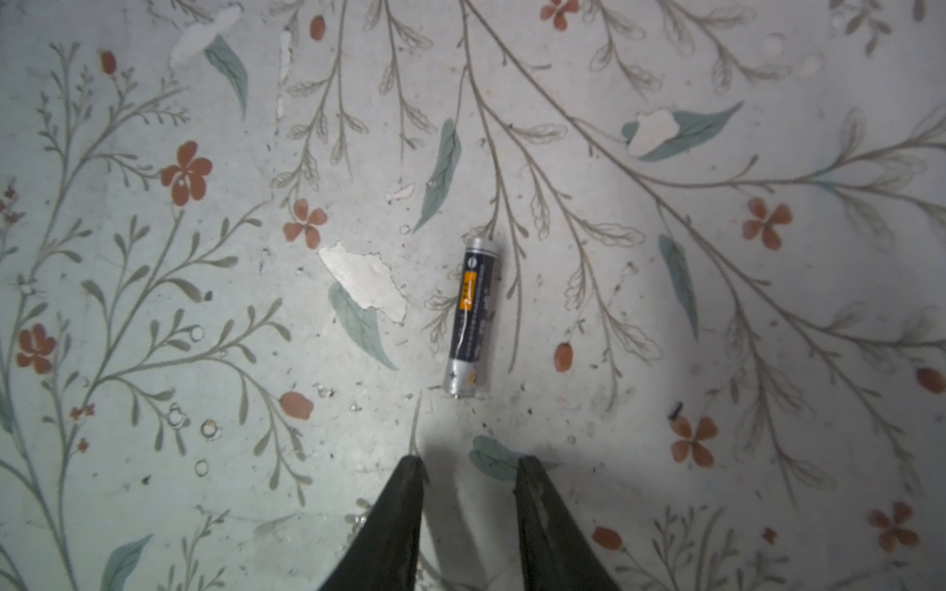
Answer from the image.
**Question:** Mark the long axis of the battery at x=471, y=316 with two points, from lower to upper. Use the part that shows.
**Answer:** x=458, y=397 and x=483, y=238

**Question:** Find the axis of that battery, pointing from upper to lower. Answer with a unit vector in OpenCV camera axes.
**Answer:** [-0.17, 0.99, 0.02]

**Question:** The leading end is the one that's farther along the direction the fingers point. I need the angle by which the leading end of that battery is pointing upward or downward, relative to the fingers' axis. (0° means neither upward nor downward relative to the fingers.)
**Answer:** Up by 64 degrees.

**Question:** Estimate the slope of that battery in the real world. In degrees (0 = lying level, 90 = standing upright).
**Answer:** 2 degrees.

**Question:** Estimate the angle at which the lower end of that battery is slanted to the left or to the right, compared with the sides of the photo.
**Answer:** Left by 9 degrees.

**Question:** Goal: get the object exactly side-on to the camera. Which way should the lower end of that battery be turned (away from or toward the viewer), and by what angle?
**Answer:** Turn it toward the viewer by 5 degrees.

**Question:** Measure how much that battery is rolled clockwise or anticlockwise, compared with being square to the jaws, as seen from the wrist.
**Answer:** Clockwise by 11 degrees.

